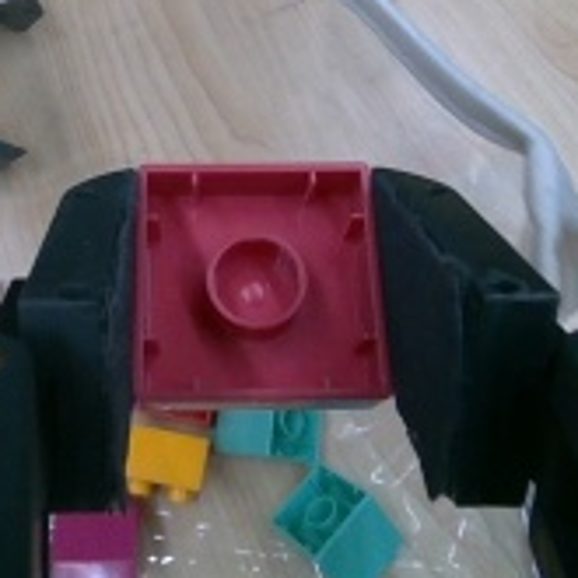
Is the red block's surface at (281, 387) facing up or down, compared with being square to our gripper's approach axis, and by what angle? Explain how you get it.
Normal (right, down, forward): [0.11, -0.24, -0.97]
Fingers: [-0.12, -0.44, 0.89]
Result: 40° up

